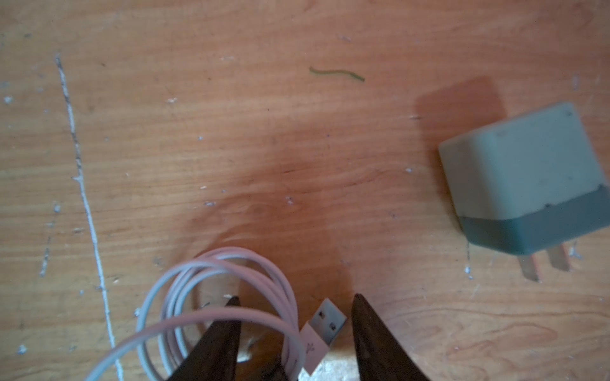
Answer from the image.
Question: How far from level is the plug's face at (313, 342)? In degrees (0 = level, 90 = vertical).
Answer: 8 deg

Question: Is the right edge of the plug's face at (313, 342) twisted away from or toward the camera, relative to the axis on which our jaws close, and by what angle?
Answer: away from the camera by 2 deg

